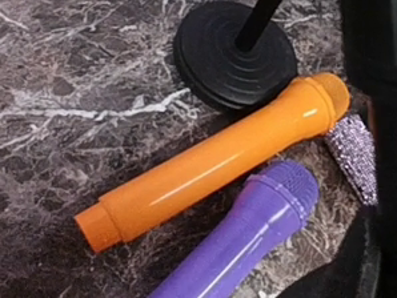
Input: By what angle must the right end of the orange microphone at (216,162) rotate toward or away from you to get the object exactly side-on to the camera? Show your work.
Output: Ends: right (344,83); left (85,237)
Axis, left to right (right, down, forward): (0.81, -0.46, 0.35)
Result: turn it toward me by 24°
